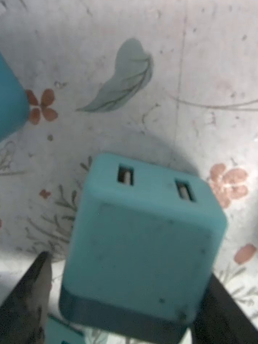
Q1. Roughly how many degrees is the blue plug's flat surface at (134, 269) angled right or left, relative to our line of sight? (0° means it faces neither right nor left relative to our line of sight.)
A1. right by 1 degree

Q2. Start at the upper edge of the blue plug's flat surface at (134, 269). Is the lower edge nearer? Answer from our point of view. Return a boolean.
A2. false

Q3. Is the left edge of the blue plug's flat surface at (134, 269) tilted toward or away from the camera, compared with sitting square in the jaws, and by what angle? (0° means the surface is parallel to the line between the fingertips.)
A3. away by 3 degrees

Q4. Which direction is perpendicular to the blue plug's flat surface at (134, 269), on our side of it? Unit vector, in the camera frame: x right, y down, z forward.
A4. [0.01, 0.39, -0.92]

